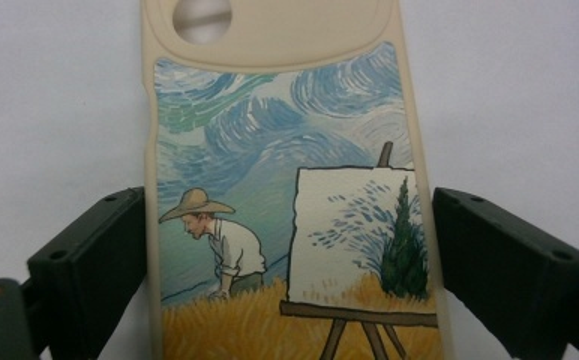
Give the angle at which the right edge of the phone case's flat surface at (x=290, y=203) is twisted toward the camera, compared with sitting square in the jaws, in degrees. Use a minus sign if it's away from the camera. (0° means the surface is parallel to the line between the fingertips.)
-1
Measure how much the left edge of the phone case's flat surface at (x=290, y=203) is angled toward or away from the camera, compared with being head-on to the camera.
Toward by 7 degrees.
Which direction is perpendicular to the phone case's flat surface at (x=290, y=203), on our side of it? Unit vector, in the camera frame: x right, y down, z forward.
[0.11, -0.19, -0.98]
